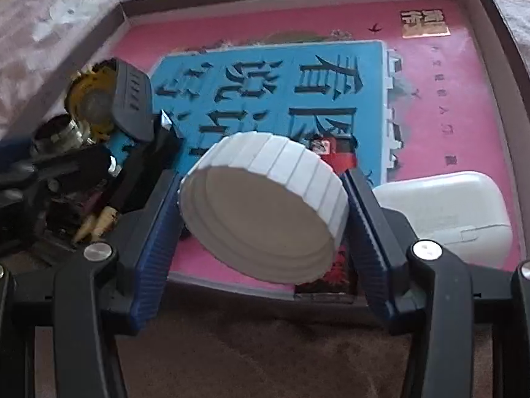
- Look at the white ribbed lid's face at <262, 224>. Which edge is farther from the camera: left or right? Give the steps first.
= Normal (right, down, forward): (-0.33, 0.59, -0.74)
Result: the left edge
